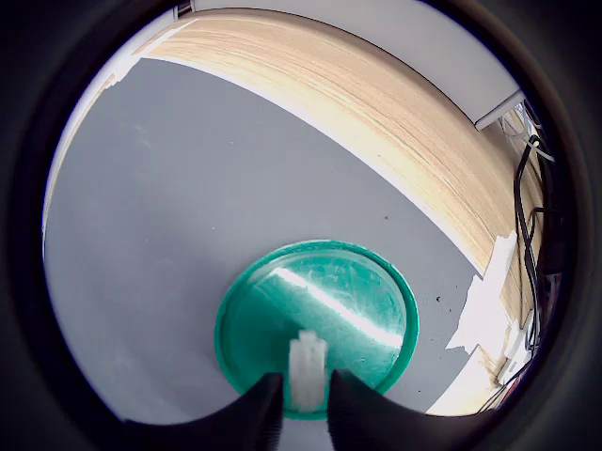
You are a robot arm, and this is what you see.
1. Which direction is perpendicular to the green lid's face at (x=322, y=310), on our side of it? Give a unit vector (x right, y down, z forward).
[0.06, -0.11, -0.99]
